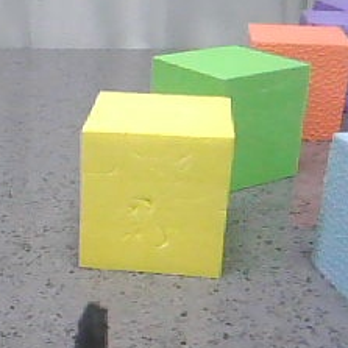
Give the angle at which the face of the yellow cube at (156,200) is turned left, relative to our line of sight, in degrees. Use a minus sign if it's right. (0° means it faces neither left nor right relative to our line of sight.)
4
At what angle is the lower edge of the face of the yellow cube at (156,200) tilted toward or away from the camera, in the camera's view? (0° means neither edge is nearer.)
away by 23°
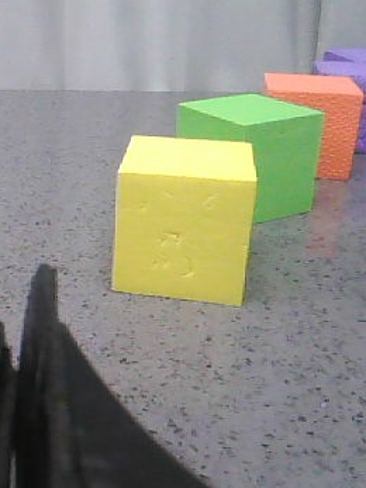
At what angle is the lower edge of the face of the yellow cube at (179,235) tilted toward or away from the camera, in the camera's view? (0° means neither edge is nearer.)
away by 24°
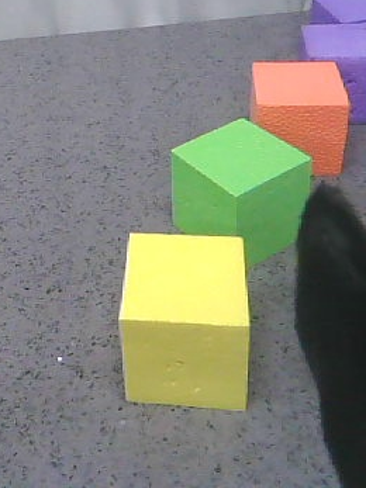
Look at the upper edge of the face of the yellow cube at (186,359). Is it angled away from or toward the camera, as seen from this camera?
toward
